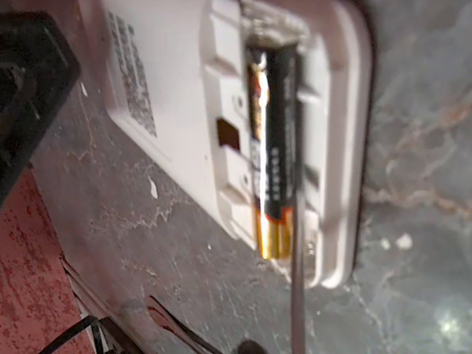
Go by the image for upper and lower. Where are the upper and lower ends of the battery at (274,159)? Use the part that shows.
(271,42) and (276,260)
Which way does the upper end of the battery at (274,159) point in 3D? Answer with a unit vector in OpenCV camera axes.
x=-0.06, y=-0.91, z=-0.40
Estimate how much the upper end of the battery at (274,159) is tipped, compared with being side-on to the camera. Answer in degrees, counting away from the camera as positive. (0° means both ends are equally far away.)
-23
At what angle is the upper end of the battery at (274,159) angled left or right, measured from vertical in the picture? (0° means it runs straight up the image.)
Left by 1°.
